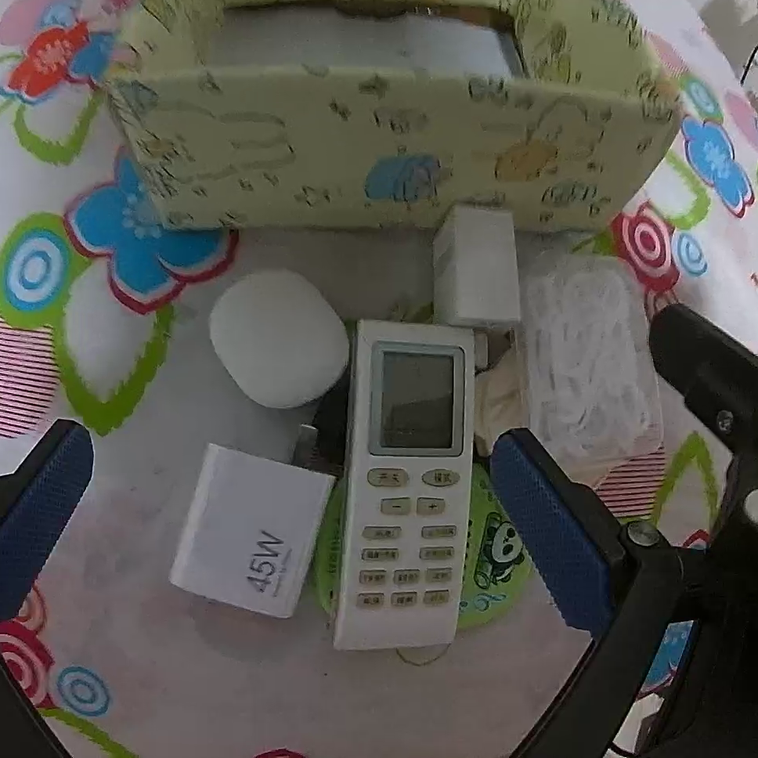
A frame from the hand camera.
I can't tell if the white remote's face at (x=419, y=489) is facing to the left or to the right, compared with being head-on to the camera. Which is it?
Right.
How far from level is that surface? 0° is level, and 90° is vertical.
3 deg.
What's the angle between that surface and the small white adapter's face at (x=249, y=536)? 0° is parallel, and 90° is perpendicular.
3 deg.
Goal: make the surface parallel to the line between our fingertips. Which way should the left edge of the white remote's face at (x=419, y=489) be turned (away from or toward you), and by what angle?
Turn it away from me by 2 deg.
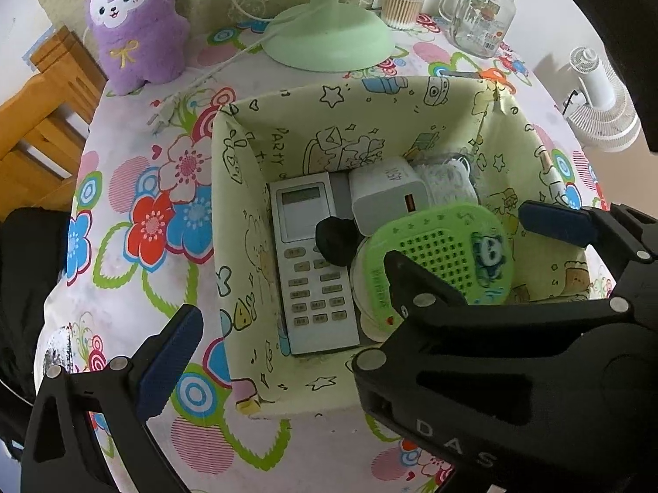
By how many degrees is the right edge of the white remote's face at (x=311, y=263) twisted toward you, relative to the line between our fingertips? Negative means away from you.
5
